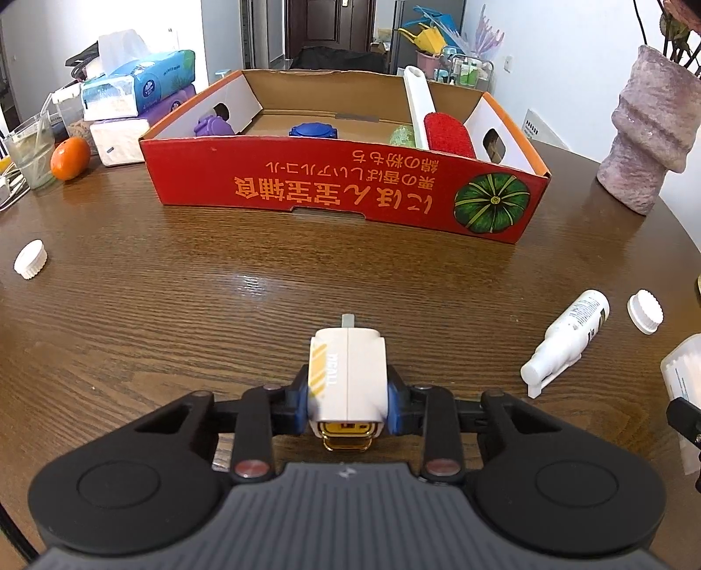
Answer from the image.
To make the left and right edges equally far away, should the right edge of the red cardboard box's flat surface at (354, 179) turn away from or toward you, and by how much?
turn it 8° away from me
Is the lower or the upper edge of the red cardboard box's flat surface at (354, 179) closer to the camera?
the upper edge
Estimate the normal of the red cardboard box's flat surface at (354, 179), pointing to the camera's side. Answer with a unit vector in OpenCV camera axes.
[-0.12, 0.79, -0.59]
